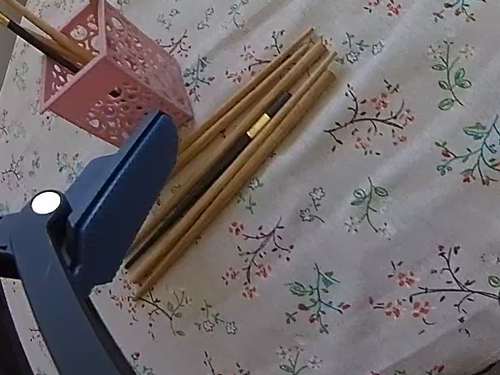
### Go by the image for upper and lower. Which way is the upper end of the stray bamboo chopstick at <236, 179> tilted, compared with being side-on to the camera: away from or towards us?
towards

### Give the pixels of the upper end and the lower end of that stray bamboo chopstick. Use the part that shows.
<338, 57> and <134, 295>

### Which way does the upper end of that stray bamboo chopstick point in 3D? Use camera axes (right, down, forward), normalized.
(0.63, -0.74, -0.24)

